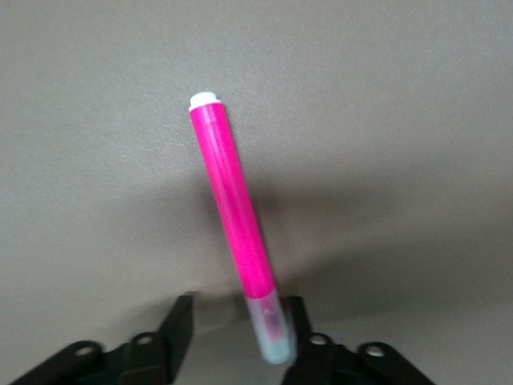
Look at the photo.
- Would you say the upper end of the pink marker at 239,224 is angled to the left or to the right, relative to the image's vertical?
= left
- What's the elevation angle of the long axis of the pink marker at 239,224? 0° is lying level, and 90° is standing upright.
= 0 degrees
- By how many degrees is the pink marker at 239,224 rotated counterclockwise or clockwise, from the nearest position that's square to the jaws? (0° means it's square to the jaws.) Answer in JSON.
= {"direction": "CCW", "degrees": 15}
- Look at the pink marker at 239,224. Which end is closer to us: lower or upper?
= upper
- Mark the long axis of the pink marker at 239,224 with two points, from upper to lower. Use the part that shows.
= 200,92 and 281,362
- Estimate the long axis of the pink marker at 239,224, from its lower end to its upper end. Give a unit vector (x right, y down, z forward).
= (-0.27, -0.95, -0.15)
